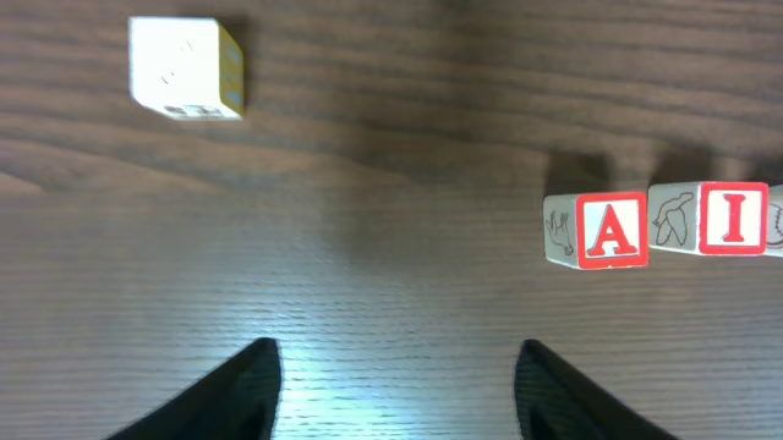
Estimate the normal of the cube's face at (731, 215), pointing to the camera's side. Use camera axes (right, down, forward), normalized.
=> [0.05, 0.03, -1.00]
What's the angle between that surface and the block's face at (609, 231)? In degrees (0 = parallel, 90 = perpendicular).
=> 1°
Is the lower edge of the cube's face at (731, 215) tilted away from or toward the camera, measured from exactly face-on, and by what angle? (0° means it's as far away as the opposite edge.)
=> away from the camera by 1°
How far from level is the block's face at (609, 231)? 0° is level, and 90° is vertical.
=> 1°
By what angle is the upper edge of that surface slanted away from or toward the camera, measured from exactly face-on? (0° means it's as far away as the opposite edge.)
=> toward the camera by 3°
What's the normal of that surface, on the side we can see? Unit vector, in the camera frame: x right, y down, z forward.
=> [0.03, 0.02, -1.00]
